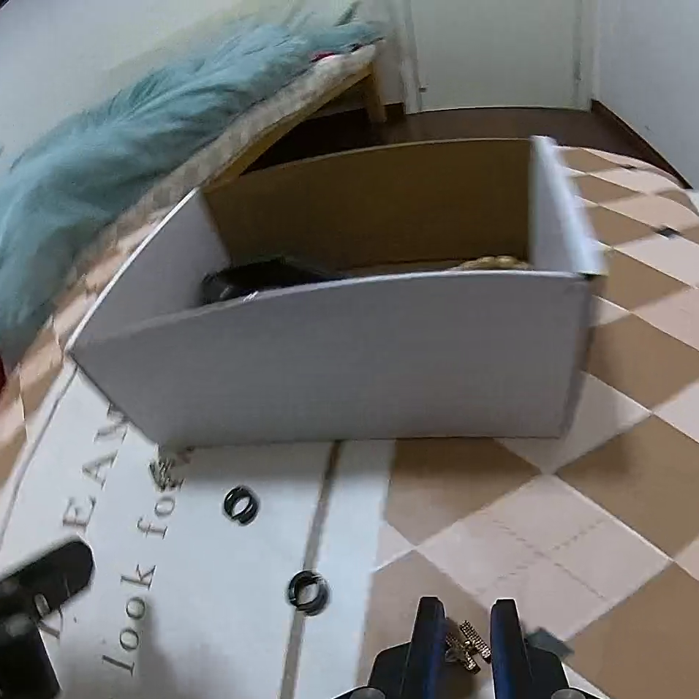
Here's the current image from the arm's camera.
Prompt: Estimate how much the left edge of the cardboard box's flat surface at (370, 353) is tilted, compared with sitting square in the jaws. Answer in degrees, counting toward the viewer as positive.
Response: -1

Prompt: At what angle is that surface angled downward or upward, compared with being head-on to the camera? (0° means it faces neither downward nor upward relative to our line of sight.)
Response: down by 46°

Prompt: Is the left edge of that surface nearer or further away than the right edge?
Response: further away

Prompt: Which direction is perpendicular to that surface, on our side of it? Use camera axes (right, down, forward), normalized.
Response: (-0.17, 0.71, -0.68)

